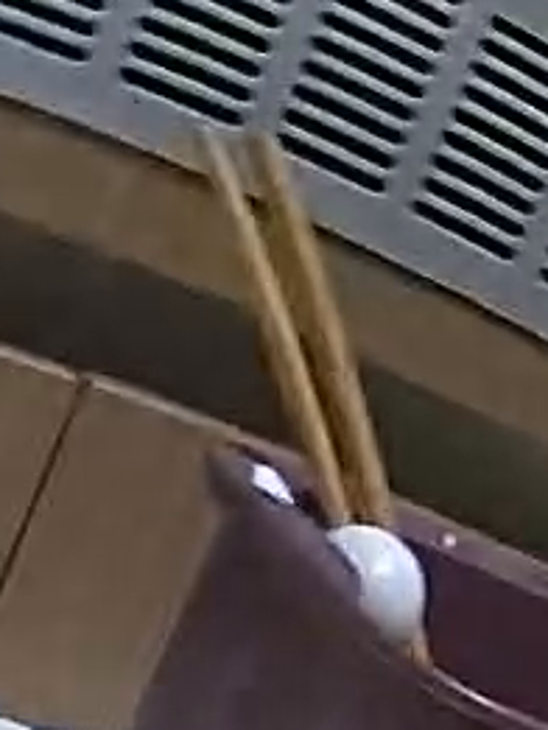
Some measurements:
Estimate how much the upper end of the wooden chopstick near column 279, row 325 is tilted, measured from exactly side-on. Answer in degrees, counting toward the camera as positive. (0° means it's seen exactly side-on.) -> -6
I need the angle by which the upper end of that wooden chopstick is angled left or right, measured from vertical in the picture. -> 17 degrees left
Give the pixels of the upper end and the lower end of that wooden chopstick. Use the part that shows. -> column 213, row 129 and column 337, row 524
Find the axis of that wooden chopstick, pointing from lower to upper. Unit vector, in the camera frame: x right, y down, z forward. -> [-0.26, -0.96, 0.09]
